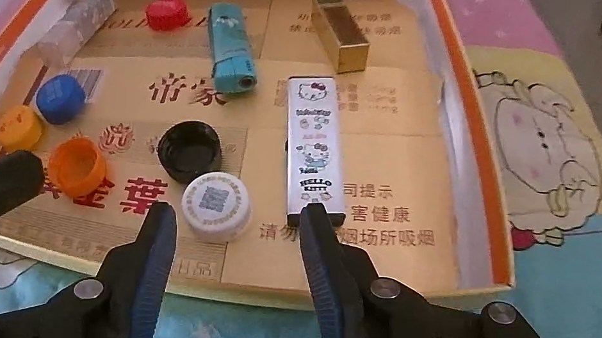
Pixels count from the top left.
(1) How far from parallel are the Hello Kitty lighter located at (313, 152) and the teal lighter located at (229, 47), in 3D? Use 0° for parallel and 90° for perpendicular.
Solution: 13 deg
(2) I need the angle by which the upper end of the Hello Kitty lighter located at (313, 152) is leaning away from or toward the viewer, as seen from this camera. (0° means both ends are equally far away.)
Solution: Away by 33 deg
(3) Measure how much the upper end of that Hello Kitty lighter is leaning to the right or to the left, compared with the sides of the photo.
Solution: Left by 2 deg
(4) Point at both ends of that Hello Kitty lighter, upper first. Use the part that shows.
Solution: (309, 76) and (315, 227)
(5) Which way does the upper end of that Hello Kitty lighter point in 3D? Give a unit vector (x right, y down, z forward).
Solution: [-0.01, -0.87, 0.49]
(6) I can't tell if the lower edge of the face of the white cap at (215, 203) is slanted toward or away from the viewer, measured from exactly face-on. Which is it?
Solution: Toward
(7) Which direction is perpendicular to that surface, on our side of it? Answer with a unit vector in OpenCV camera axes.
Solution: [0.04, -0.50, -0.86]
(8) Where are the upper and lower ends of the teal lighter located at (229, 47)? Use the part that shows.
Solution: (222, 2) and (237, 93)
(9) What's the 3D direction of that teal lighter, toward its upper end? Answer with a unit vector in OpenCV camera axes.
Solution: [-0.21, -0.79, 0.57]
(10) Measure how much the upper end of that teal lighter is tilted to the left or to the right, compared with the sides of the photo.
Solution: Left by 9 deg
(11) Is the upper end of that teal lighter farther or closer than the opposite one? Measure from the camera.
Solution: Farther
